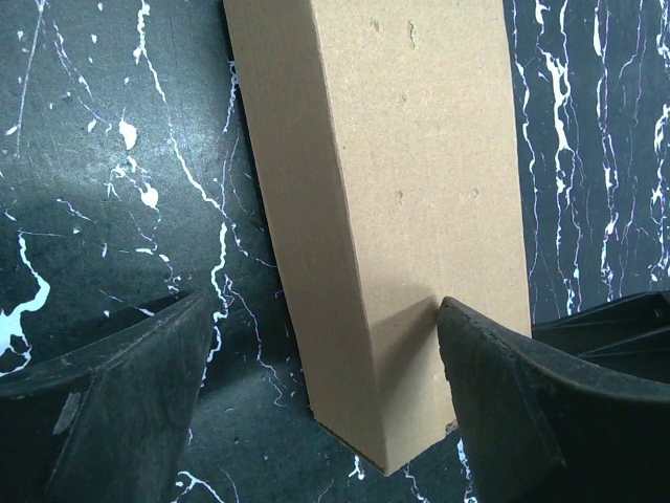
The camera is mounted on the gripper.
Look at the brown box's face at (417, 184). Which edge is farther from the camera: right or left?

right

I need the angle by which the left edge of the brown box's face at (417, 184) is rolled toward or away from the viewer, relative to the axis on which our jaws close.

toward by 32 degrees

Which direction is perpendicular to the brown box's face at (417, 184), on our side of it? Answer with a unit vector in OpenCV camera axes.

(0.54, 0.08, -0.84)

